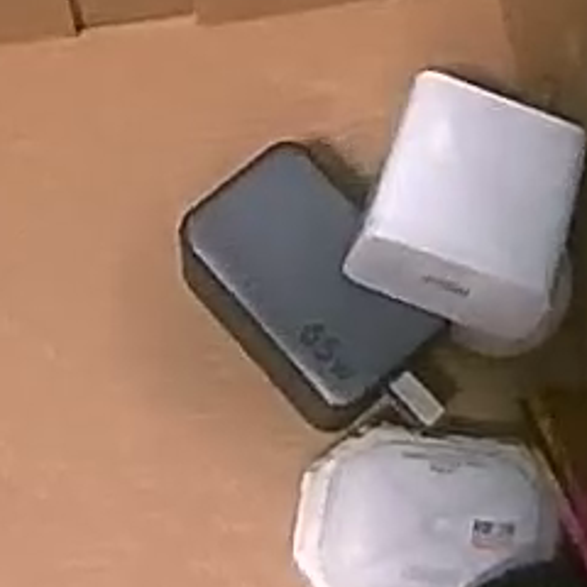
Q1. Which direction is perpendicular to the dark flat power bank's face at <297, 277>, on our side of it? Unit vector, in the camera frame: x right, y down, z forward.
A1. x=0.04, y=-0.24, z=-0.97

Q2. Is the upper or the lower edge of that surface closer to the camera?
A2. The lower edge

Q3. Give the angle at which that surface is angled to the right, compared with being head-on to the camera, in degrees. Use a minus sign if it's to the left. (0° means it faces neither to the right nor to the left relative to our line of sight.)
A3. 3

